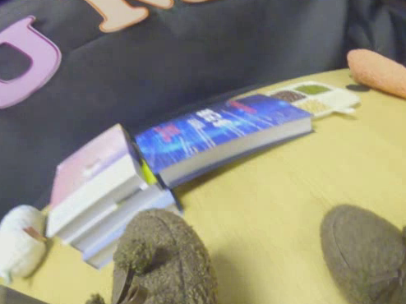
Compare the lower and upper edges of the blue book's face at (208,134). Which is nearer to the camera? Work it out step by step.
Normal (right, down, forward): x=-0.27, y=-0.81, z=-0.52
Result: lower
